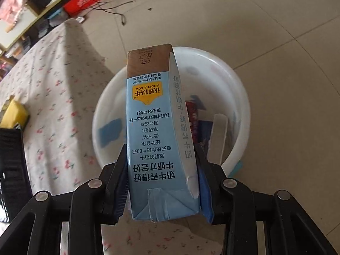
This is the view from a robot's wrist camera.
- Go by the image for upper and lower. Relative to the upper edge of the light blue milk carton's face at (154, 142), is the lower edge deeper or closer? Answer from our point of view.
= Closer
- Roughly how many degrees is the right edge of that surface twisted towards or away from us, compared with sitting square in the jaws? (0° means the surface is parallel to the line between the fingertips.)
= 6° towards us
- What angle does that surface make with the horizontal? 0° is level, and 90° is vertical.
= 13°
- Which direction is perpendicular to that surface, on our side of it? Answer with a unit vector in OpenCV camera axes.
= (-0.06, -0.36, -0.93)
